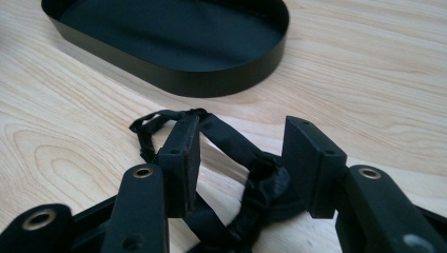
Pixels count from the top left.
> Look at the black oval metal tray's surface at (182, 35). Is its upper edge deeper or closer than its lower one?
deeper
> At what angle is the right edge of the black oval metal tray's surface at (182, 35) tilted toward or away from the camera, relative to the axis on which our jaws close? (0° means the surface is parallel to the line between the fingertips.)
toward by 4°
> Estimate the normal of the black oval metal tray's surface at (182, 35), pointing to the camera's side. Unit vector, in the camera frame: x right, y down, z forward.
x=-0.06, y=-0.57, z=-0.82
